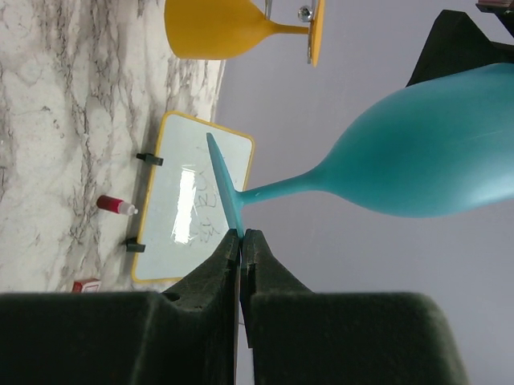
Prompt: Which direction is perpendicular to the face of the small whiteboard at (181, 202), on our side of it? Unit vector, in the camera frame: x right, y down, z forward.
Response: (0.69, 0.19, -0.70)

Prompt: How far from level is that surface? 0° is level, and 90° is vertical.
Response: 33 degrees

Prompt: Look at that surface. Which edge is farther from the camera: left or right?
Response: The right edge

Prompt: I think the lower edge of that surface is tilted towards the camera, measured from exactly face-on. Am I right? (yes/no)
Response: No

